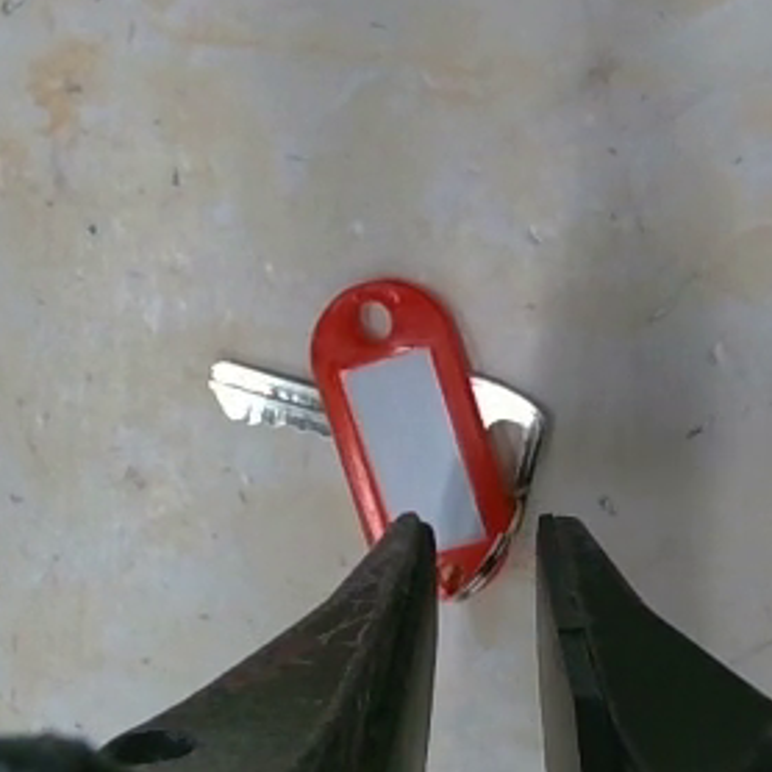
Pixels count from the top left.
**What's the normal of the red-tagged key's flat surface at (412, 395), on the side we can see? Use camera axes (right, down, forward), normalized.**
[-0.34, 0.17, -0.92]

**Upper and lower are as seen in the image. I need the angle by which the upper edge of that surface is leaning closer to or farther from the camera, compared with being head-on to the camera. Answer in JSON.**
{"direction": "closer", "degrees": 11}

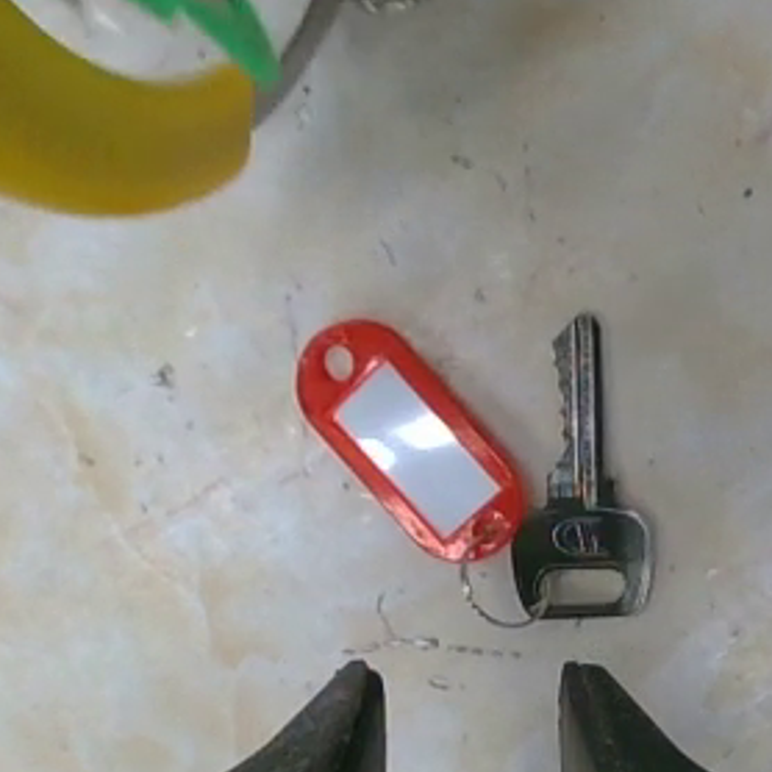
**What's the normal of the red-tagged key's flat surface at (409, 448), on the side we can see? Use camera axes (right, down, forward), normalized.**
[-0.18, 0.03, -0.98]

